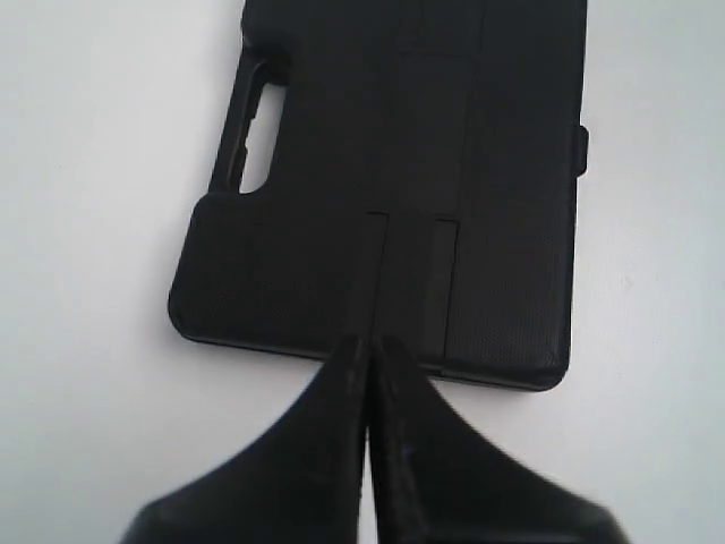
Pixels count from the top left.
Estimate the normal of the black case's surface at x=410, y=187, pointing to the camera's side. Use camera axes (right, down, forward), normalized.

x=-0.08, y=-0.26, z=-0.96

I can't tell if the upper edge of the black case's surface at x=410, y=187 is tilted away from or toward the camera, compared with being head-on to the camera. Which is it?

Away from the camera

